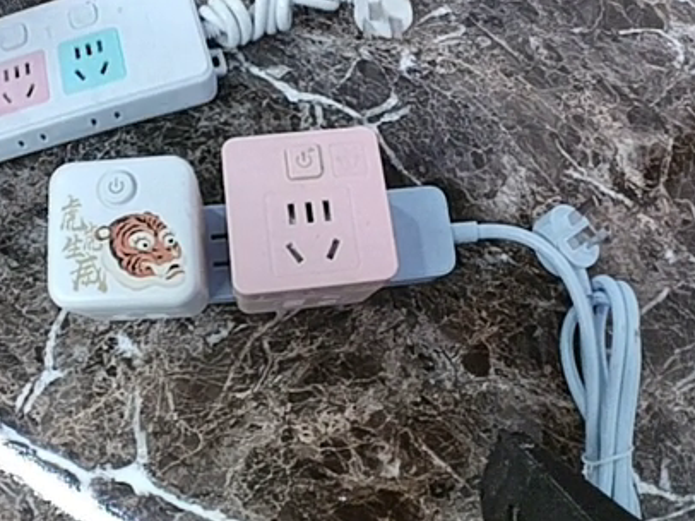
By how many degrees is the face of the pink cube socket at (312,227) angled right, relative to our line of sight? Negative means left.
5
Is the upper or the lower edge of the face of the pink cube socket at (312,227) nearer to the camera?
the lower edge
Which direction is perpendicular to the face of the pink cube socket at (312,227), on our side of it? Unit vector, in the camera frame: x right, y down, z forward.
[0.15, -0.19, -0.97]
